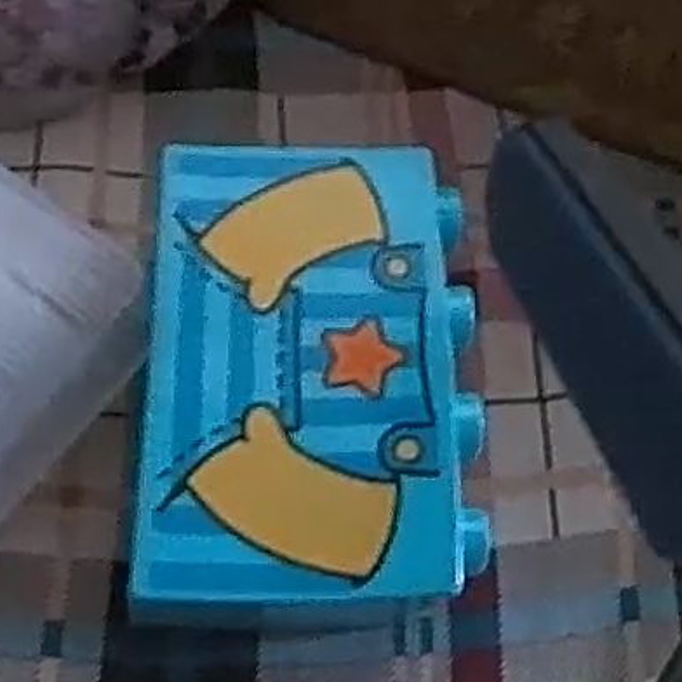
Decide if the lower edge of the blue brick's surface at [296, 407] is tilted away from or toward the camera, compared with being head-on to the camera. Toward
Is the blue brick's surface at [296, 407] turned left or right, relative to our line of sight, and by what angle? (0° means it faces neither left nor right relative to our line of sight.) Right by 8 deg
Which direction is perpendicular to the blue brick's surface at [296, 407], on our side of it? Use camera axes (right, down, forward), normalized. (0.16, -0.37, -0.91)
